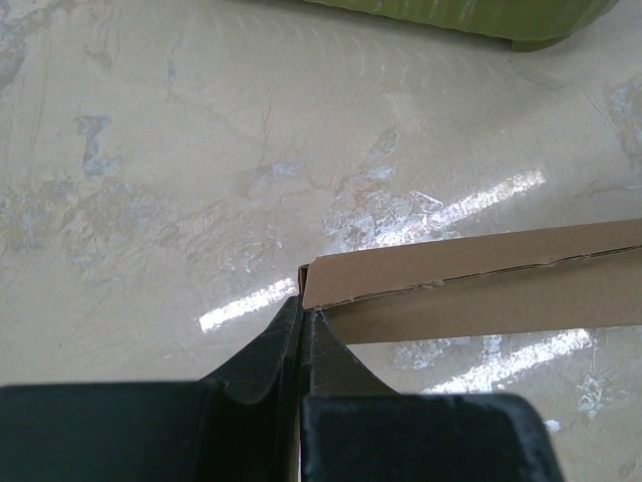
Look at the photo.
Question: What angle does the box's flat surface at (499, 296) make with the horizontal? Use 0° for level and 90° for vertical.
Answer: 31°.

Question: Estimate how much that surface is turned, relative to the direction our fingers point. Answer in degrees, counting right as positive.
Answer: 0

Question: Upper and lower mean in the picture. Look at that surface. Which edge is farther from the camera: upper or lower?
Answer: Lower.

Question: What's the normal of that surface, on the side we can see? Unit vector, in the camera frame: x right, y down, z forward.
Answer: x=-0.01, y=0.39, z=-0.92

